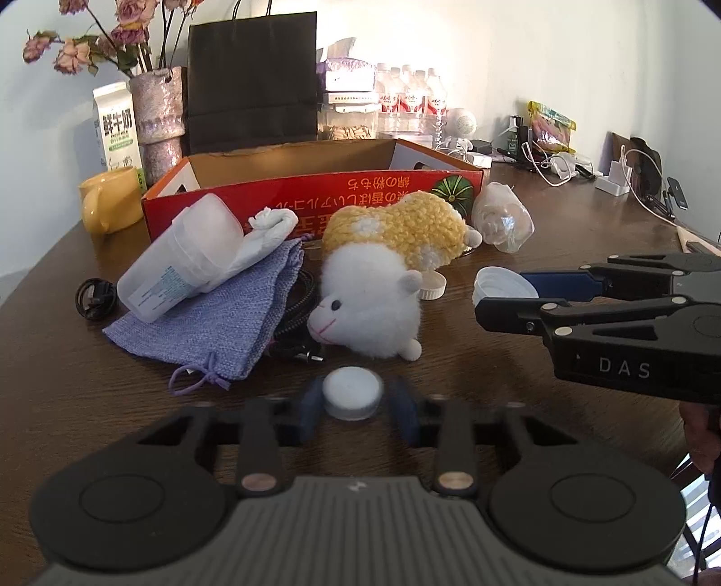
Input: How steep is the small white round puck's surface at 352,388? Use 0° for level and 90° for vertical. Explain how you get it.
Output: Normal (right, down, forward): (0.04, -0.77, -0.64)
Up: (0.02, -0.83, -0.55)
Result: 6 deg
